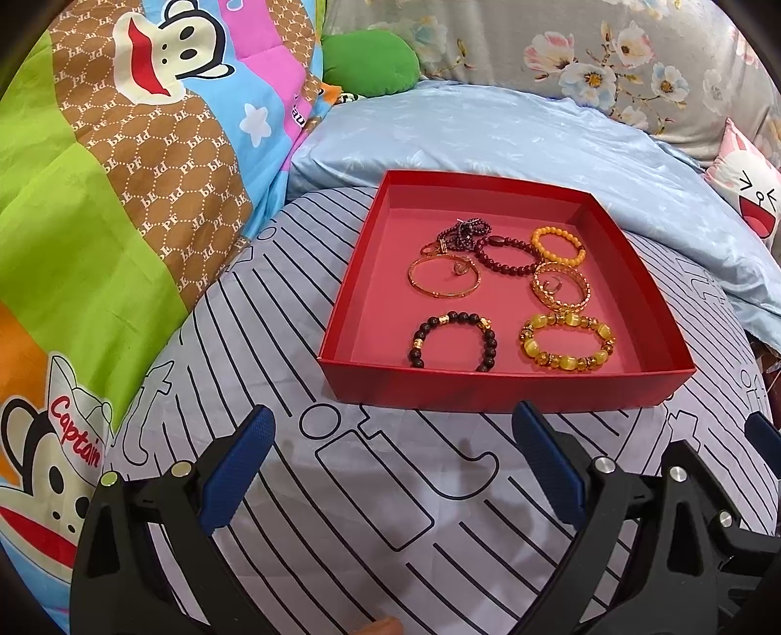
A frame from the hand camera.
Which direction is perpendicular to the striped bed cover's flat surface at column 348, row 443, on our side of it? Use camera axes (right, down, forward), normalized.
[-0.04, -0.65, -0.76]

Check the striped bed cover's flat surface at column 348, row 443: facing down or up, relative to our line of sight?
Up.

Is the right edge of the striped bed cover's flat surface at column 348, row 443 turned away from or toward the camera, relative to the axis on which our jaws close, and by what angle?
3° toward.

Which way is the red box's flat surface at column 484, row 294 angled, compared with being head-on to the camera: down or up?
Up.

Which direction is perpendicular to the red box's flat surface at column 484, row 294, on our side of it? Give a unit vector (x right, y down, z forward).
[-0.06, -0.64, -0.76]

